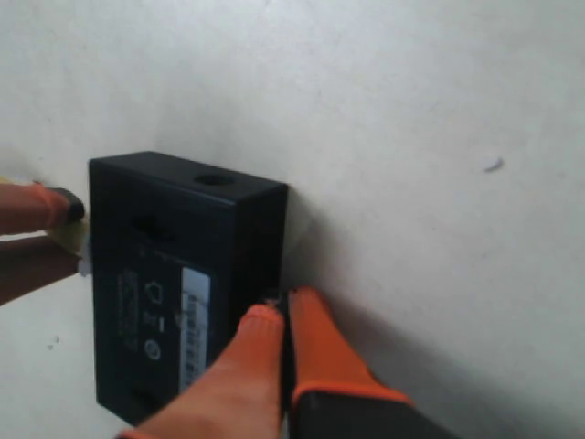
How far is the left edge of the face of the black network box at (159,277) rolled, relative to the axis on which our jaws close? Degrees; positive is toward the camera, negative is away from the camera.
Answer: -33
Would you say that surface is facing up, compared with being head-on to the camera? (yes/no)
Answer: no
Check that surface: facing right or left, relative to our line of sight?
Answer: left
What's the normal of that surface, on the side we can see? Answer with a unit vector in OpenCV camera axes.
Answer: [-0.53, 0.23, -0.81]
